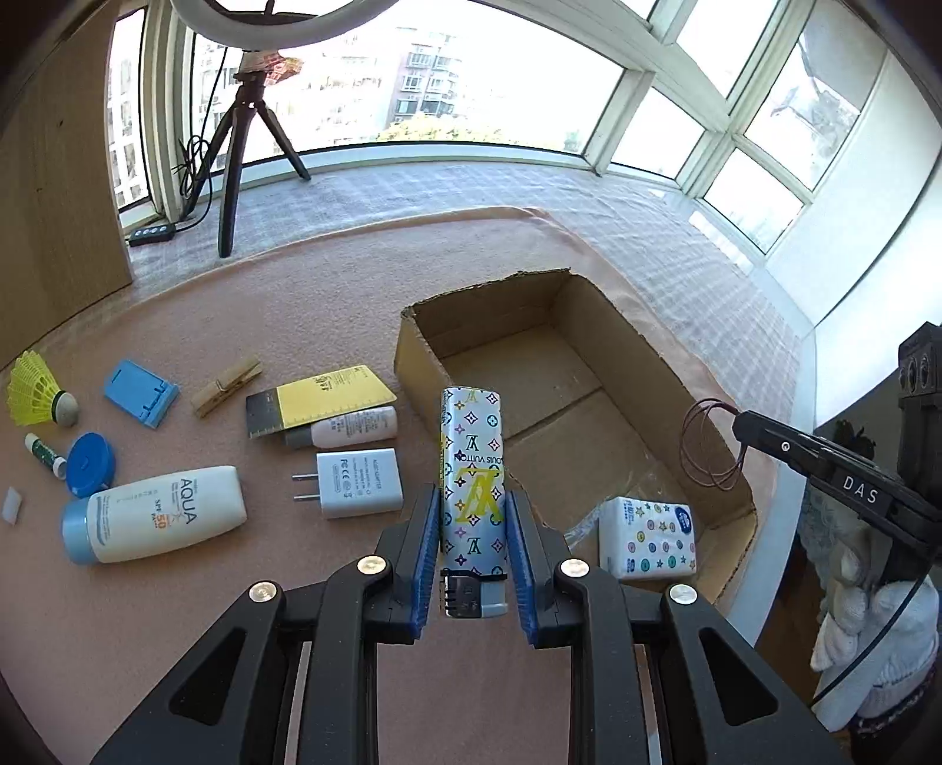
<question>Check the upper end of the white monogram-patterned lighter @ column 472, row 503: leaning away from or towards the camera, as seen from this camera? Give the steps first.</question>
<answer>Ends: upper column 468, row 387; lower column 477, row 618
Axis, lower to upper (right, down, forward): x=-0.03, y=-0.85, z=0.53
Result: away</answer>
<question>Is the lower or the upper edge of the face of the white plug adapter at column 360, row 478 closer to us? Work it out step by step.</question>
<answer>Normal (right, down, forward): x=0.29, y=-0.57, z=-0.77
Result: lower</answer>
